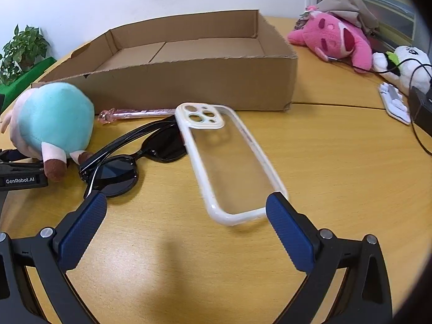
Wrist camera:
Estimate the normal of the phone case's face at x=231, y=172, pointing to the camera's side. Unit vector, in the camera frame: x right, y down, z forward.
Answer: (-0.04, -0.61, -0.79)
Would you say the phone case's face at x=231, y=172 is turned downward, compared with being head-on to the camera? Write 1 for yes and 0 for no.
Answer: 0
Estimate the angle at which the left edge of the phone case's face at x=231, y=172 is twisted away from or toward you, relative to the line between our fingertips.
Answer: away by 10 deg
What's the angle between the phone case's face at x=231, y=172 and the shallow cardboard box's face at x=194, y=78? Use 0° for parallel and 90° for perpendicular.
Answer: 83 deg
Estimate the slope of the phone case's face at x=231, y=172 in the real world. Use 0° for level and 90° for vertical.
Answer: 1 deg
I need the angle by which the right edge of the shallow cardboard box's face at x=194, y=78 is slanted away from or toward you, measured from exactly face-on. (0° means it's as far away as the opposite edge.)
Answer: toward by 5 deg
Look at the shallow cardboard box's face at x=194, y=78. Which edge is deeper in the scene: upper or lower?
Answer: lower
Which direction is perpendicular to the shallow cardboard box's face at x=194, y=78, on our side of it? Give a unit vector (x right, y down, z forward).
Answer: (-0.01, 0.87, -0.50)
